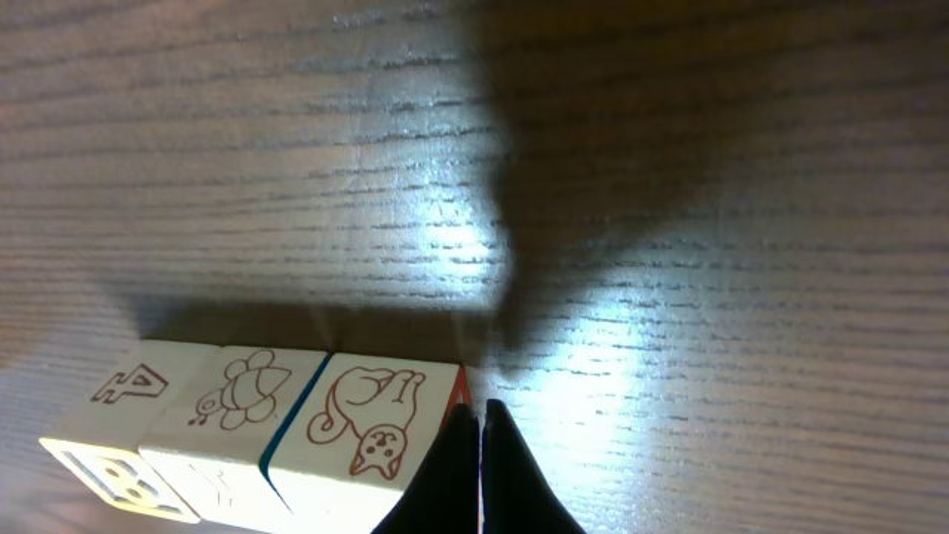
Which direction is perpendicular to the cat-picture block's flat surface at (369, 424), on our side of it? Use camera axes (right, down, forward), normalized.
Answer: (-0.14, -0.76, -0.63)
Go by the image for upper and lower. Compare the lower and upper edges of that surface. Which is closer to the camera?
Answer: lower
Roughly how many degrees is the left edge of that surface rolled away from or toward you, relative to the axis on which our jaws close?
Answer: away by 8 deg
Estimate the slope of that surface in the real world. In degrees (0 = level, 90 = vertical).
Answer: 86 deg
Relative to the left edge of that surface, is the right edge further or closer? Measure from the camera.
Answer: closer
